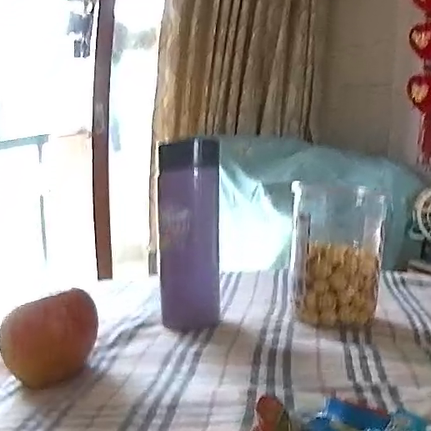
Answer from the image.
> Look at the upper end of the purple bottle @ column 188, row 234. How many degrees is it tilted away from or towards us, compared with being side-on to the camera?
Towards us by 4 degrees.
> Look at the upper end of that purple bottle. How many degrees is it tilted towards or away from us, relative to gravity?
Away from us by 4 degrees.
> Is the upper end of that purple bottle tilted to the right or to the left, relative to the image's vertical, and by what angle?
To the left by 1 degree.
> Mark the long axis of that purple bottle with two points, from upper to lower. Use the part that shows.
column 188, row 138 and column 192, row 332
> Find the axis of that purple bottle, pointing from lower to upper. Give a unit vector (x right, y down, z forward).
[-0.03, -1.00, -0.03]
